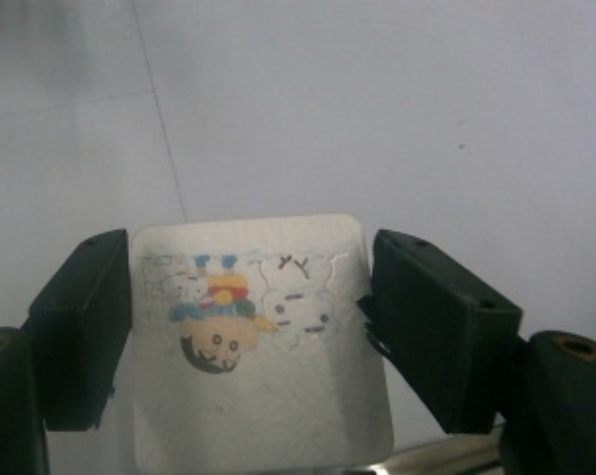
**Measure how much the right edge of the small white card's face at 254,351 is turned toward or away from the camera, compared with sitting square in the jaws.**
Toward the camera by 1 degree

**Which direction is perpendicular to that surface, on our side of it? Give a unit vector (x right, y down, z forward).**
(0.17, -0.25, -0.95)

